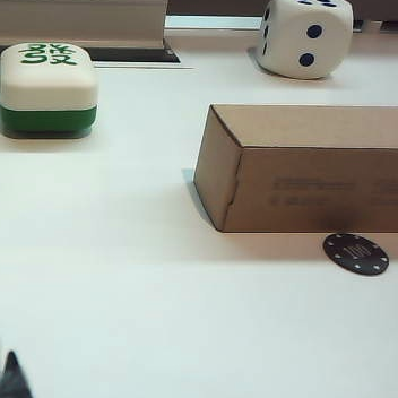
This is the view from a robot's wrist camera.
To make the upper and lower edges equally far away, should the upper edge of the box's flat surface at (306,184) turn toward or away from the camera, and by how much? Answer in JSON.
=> {"turn": "away", "degrees": 36}
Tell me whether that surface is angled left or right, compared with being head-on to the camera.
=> right
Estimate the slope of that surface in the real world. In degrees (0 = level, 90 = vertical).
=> 88 degrees
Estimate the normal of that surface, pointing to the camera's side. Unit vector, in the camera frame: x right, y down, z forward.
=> x=0.28, y=0.56, z=-0.78
